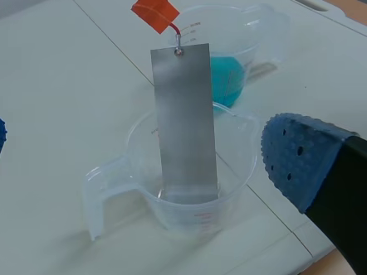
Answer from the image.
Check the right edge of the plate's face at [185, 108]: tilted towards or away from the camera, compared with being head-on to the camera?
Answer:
away from the camera
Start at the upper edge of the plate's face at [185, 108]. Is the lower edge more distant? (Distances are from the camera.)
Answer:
yes
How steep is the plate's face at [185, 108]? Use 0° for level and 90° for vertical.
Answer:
57 deg
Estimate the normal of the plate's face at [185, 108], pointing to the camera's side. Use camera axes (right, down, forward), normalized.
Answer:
x=0.14, y=0.35, z=-0.92
